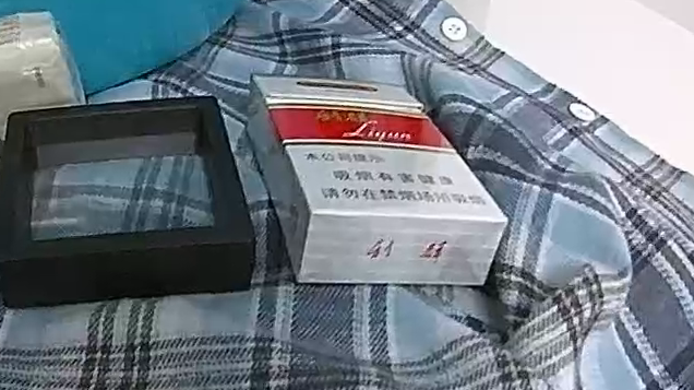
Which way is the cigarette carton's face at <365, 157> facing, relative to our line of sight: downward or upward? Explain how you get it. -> Normal (right, down, forward): [0.18, -0.85, -0.51]
Result: upward
